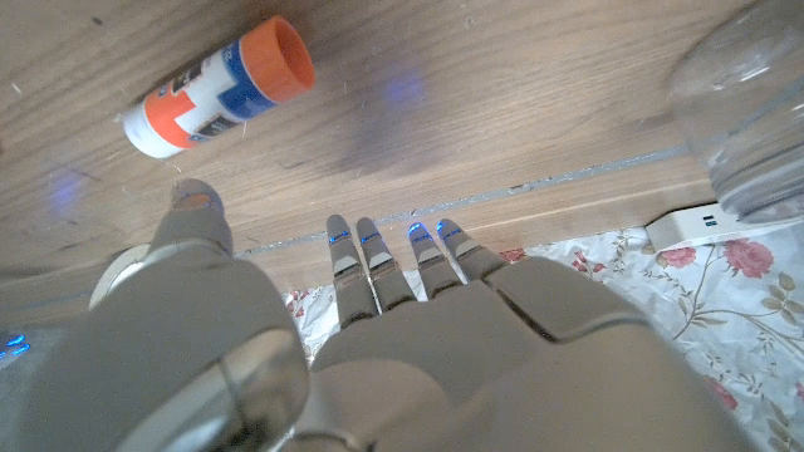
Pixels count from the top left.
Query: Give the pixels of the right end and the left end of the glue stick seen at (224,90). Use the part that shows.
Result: (304,44) and (133,142)
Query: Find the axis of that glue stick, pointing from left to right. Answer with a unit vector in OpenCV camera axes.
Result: [0.93, -0.27, -0.26]
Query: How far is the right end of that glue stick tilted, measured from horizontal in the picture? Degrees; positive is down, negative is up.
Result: -30
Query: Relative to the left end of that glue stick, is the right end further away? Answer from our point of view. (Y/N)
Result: N
